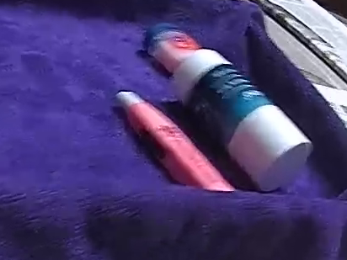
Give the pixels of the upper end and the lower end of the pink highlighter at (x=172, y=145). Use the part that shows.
(x=119, y=93) and (x=223, y=199)
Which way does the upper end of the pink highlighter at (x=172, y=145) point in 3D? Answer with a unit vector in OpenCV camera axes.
x=-0.64, y=-0.62, z=0.45
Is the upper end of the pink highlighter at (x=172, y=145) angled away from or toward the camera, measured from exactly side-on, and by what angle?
Away by 26°.
